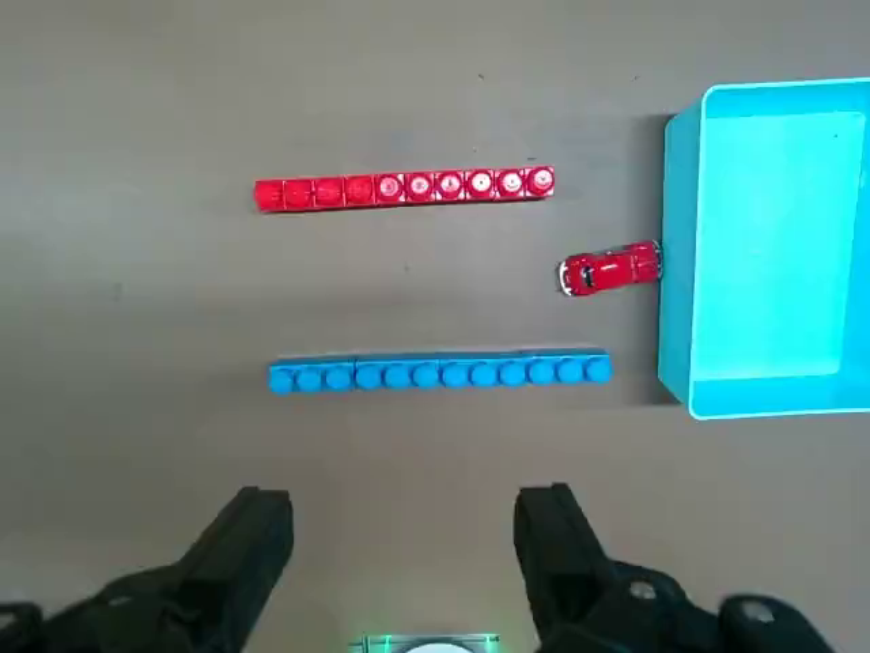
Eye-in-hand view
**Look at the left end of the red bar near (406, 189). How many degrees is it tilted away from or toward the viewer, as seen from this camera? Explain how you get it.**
Ends: left (254, 196); right (553, 183)
Axis, right to left (right, down, forward): x=-1.00, y=0.04, z=0.00
Result: away by 3°

